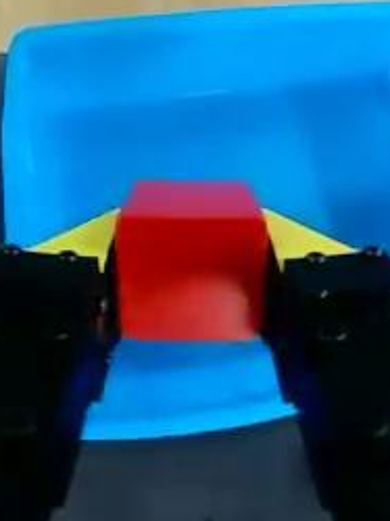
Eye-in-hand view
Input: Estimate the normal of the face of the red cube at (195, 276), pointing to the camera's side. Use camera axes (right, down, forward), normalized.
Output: [0.05, 0.31, -0.95]
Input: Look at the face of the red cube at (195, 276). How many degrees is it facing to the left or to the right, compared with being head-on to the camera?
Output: To the right by 3°
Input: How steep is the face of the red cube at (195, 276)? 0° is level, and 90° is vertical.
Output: 22°
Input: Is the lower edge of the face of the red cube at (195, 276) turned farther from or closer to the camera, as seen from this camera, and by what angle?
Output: Farther from the camera by 20°
